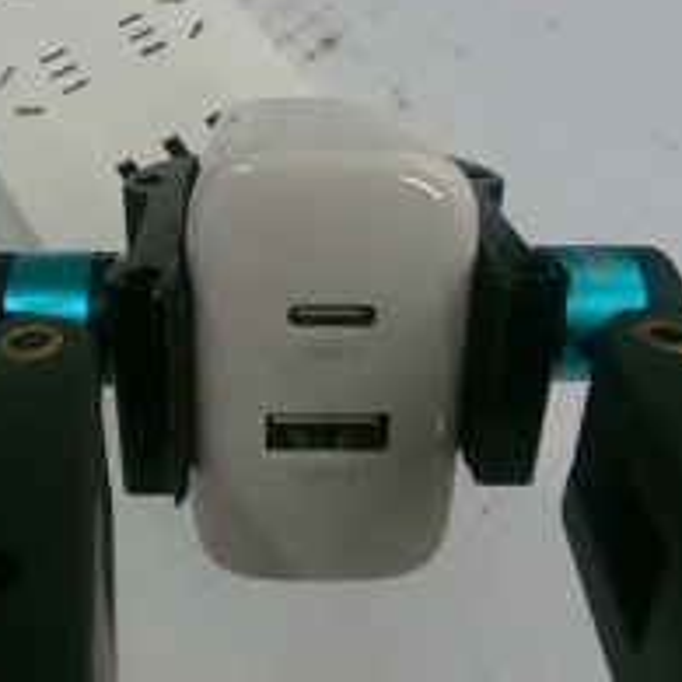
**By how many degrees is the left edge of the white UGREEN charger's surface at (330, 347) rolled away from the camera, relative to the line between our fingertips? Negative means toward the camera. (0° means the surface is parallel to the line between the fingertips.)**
0

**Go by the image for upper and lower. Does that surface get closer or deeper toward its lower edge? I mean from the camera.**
Deeper

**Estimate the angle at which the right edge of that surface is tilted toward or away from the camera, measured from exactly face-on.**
6 deg away

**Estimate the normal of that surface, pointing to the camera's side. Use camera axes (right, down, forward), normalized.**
(0.12, 0.36, -0.92)

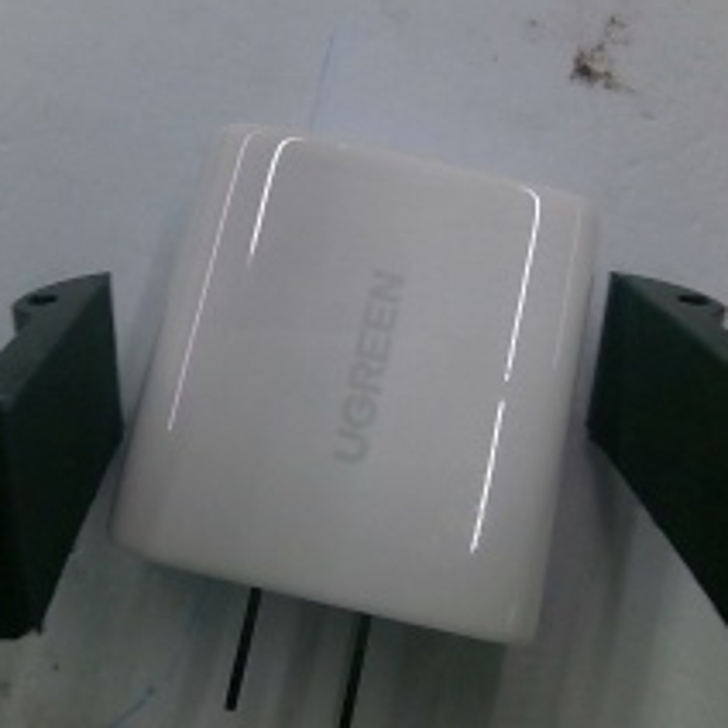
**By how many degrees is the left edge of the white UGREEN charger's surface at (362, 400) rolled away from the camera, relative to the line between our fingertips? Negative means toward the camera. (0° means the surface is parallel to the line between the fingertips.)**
0

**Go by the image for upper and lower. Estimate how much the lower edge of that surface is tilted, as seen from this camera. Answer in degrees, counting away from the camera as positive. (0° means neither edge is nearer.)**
-2

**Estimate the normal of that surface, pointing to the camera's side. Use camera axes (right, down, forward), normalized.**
(0.09, -0.09, -0.99)

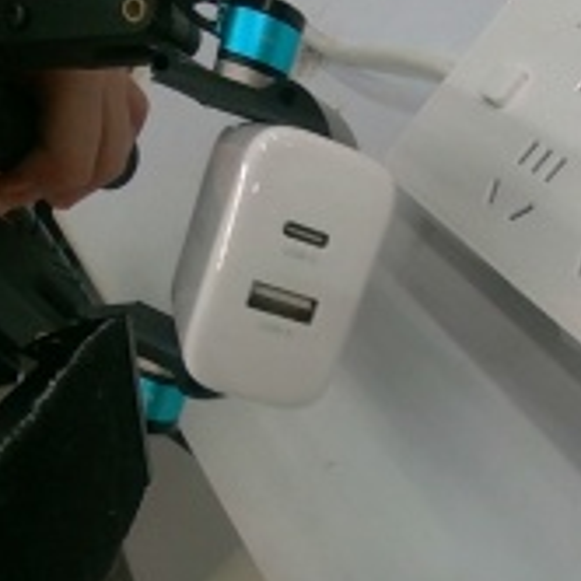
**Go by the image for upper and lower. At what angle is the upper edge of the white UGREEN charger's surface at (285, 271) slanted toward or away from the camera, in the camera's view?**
13 deg toward

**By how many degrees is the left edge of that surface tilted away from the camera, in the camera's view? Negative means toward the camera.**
-3

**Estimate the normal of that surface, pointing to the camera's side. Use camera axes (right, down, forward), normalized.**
(0.05, 0.24, -0.97)

